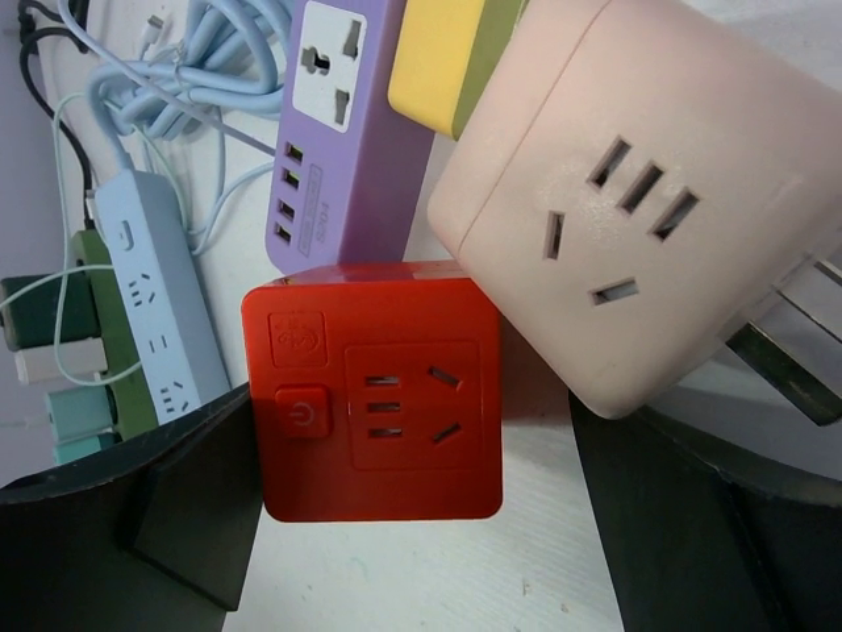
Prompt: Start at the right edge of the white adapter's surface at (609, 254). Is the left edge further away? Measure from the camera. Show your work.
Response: Normal (right, down, forward): (-0.72, 0.17, -0.68)
Result: Yes

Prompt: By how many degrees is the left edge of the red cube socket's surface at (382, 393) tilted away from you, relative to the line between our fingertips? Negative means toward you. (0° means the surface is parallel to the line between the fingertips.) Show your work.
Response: Normal (right, down, forward): (-0.12, 0.17, -0.98)
Line between the fingertips: (1.00, 0.00, -0.02)
Result: 6

